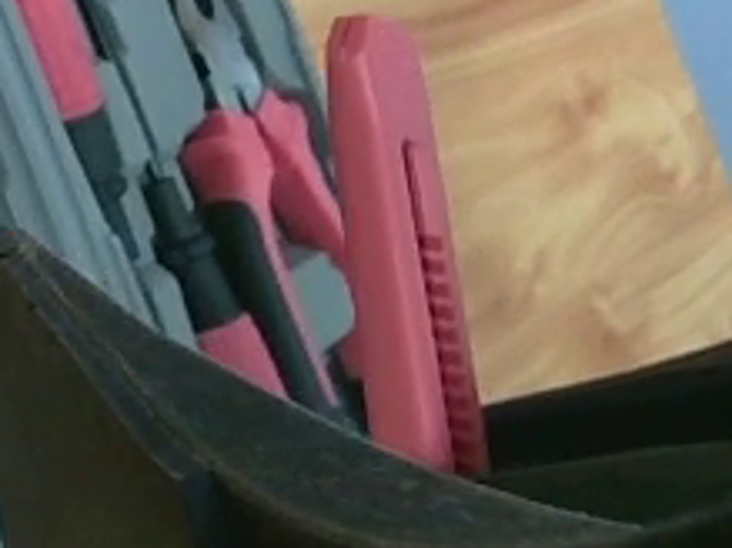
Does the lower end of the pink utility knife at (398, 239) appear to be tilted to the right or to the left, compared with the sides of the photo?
To the right.
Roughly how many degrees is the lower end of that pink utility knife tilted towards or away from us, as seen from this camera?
22° away from us.
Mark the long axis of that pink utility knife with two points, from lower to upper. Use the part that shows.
(435, 474) and (363, 15)
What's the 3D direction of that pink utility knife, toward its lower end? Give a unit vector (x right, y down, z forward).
x=0.11, y=0.92, z=0.38
